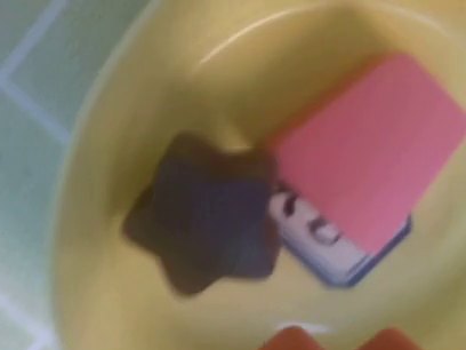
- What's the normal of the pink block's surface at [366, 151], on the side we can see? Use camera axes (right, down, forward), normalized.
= x=0.17, y=0.07, z=-0.98
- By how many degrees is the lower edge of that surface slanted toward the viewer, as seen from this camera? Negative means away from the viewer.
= -3
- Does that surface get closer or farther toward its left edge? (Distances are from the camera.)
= closer
